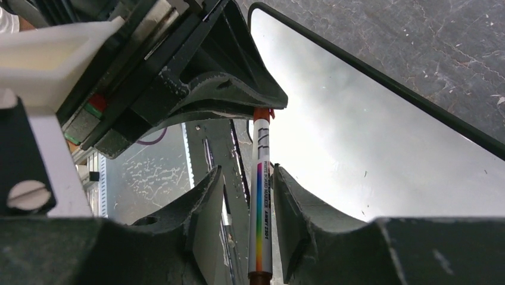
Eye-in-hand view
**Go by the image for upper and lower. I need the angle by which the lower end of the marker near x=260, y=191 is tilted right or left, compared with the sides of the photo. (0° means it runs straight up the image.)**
1° left

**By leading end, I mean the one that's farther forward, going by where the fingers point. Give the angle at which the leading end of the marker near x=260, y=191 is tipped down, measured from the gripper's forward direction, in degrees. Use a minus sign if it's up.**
4

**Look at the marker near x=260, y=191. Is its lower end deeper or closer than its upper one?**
closer

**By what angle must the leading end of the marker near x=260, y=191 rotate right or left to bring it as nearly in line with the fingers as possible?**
turn it 2° left

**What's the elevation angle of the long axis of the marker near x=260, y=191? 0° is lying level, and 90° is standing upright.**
27°

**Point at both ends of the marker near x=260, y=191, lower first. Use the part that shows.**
x=258, y=284 and x=262, y=108

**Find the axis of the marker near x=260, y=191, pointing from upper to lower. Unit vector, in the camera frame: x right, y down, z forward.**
x=-0.04, y=0.73, z=-0.68

